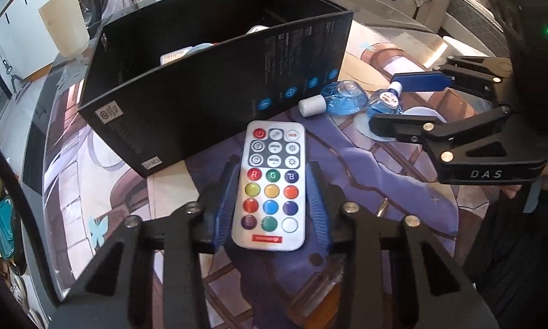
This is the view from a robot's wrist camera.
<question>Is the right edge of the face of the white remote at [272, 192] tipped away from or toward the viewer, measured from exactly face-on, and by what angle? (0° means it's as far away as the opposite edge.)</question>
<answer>1° toward the viewer</answer>
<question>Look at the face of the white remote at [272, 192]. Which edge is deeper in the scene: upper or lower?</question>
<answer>The upper edge</answer>
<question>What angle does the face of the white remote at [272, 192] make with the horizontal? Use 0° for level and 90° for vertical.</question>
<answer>2°</answer>
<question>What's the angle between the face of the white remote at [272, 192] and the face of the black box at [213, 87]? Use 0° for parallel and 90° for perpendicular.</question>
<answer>89°</answer>
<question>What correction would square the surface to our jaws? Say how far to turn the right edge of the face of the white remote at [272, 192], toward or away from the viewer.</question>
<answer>Turn it 1° away from the viewer</answer>
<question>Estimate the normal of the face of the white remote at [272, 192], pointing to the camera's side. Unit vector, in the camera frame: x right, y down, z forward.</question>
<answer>(0.00, -0.41, -0.91)</answer>
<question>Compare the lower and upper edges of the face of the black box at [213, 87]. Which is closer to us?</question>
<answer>The upper edge</answer>
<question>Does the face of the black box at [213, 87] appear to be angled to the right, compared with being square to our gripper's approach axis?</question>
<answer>Yep</answer>
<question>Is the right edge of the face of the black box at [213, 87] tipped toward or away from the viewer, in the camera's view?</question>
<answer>Away from the viewer</answer>
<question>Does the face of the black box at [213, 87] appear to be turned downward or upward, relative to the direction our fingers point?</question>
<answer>Downward</answer>
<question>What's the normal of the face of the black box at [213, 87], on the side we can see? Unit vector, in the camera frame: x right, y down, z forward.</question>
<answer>(0.53, 0.76, -0.37)</answer>
